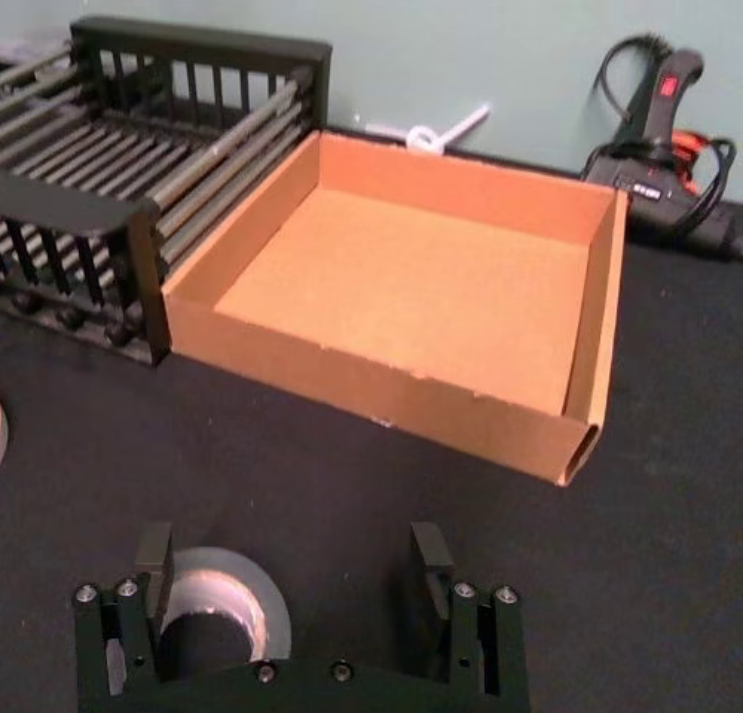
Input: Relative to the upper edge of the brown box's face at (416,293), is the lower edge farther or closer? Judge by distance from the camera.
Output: Closer
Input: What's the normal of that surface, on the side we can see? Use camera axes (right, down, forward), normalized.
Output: x=0.10, y=-0.72, z=-0.69
